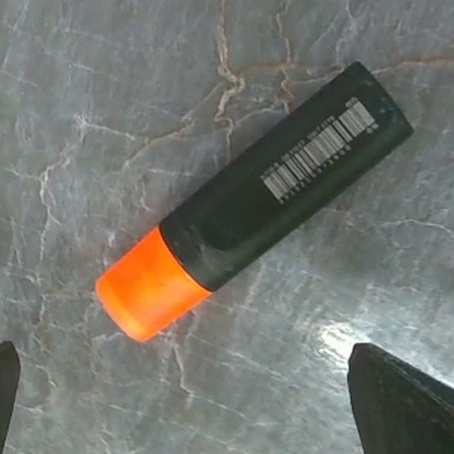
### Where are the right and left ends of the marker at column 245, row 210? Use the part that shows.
column 388, row 93 and column 112, row 318

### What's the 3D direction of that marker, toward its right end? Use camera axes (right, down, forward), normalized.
[0.73, -0.59, -0.33]

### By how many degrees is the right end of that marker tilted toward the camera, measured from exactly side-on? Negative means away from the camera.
19

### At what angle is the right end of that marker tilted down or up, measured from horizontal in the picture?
39° up

